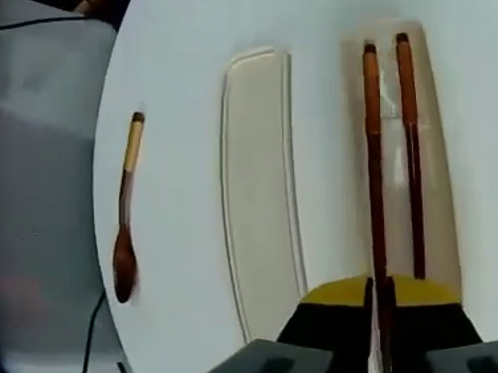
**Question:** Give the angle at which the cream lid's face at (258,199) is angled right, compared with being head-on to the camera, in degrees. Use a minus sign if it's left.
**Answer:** -30

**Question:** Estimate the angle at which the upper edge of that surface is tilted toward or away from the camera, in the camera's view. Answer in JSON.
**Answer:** {"direction": "away", "degrees": 1}

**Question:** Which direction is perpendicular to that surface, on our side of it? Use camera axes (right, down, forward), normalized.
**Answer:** x=-0.53, y=-0.06, z=-0.85

